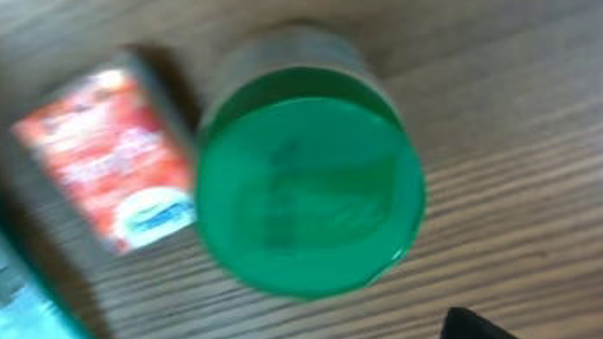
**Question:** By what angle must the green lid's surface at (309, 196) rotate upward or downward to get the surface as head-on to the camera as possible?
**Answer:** Turn it 28 degrees upward.

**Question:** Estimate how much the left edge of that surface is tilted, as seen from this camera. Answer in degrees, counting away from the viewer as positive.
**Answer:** -4

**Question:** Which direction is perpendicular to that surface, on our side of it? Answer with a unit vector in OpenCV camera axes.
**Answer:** (0.06, 0.43, -0.90)

